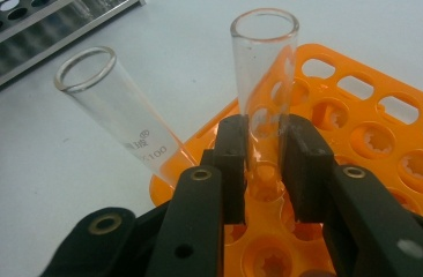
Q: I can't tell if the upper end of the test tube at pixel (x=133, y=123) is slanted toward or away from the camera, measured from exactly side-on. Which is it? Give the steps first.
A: Ends: upper (x=72, y=57); lower (x=184, y=177)
Axis, lower to upper (right, down, forward): (-0.34, -0.58, -0.74)
Result: Toward.
